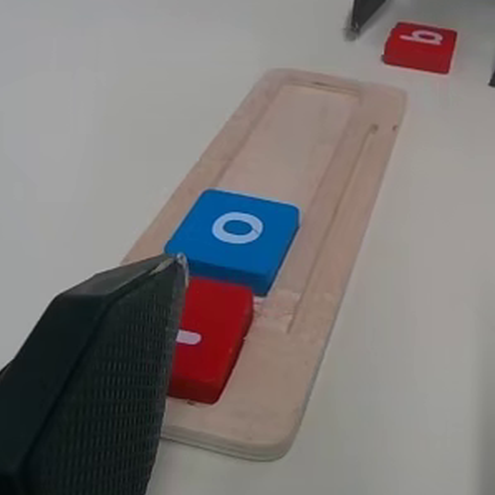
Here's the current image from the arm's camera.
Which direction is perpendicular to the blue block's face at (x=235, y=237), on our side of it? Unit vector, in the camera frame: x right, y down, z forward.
(0.00, -0.74, -0.67)
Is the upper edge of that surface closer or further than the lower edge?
Further
